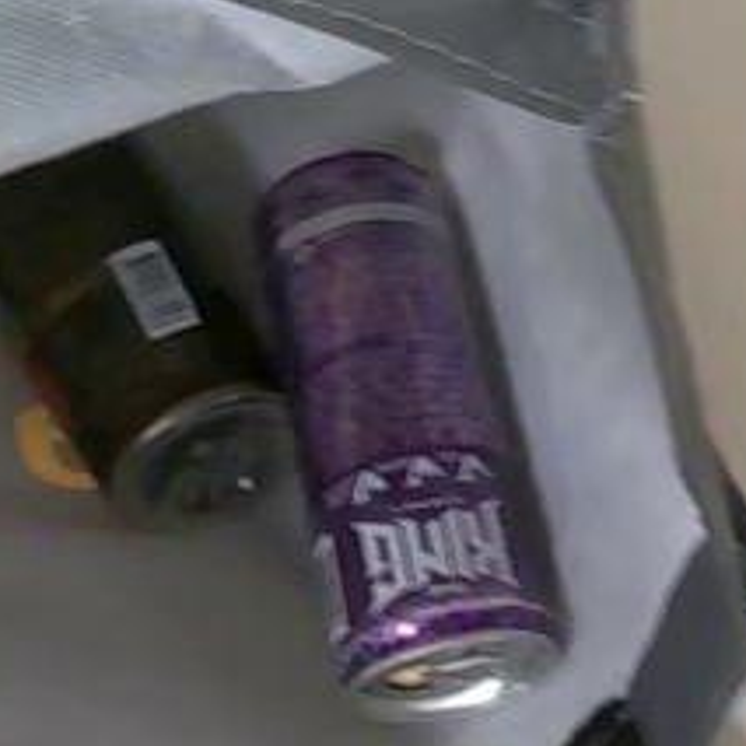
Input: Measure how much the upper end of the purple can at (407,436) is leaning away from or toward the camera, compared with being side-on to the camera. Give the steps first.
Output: Ends: upper (347,153); lower (466,712)
Axis, lower to upper (right, down, forward): [-0.16, -0.83, 0.54]
Result: 31° away
